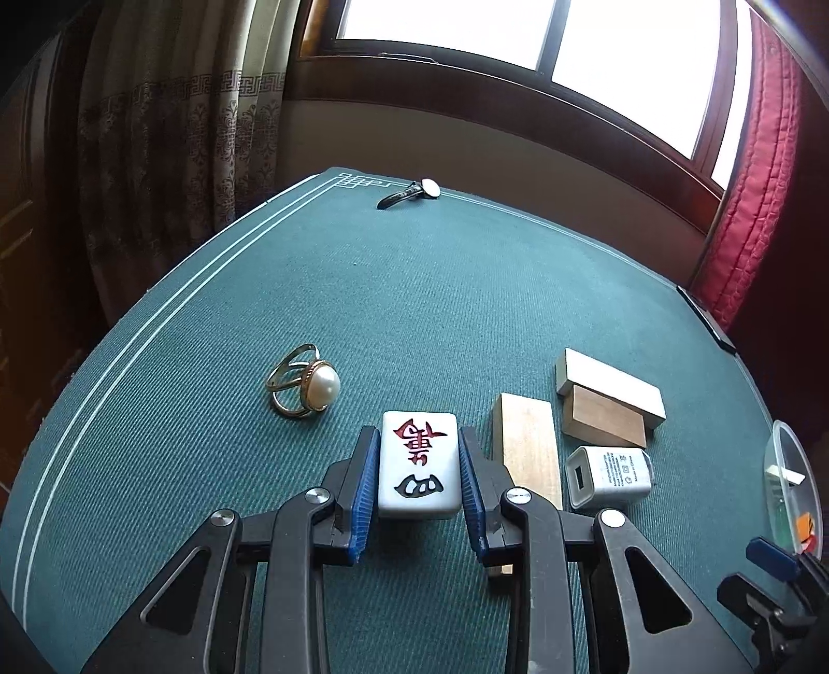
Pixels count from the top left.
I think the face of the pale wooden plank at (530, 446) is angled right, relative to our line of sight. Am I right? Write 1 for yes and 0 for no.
1
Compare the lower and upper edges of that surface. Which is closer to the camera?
the lower edge
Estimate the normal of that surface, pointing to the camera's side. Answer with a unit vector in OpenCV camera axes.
(0.18, -0.72, -0.67)
